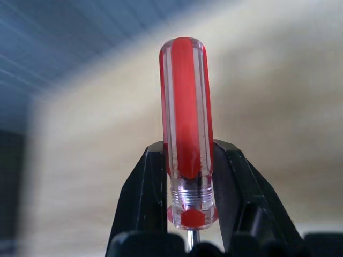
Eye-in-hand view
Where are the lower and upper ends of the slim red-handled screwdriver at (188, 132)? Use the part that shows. (194, 229) and (182, 37)
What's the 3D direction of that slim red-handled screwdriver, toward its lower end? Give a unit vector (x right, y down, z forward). [0.07, 1.00, -0.01]
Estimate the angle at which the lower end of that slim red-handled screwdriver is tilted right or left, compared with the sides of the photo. right by 4°
